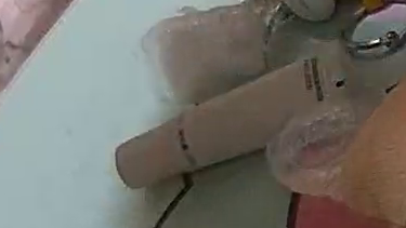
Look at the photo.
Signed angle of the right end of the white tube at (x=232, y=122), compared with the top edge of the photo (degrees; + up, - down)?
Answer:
24
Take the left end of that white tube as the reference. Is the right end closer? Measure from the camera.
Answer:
yes
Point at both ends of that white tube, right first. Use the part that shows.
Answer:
(x=347, y=72) and (x=118, y=176)
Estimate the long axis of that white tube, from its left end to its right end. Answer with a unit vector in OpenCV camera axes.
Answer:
x=0.85, y=-0.37, z=-0.38
